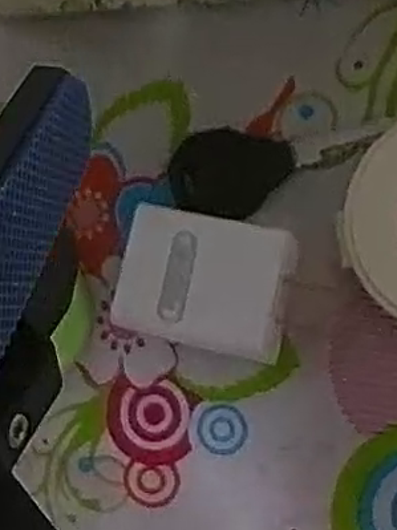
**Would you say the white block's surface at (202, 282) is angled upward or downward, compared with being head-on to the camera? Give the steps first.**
Normal (right, down, forward): [-0.25, -0.17, -0.95]
Result: upward

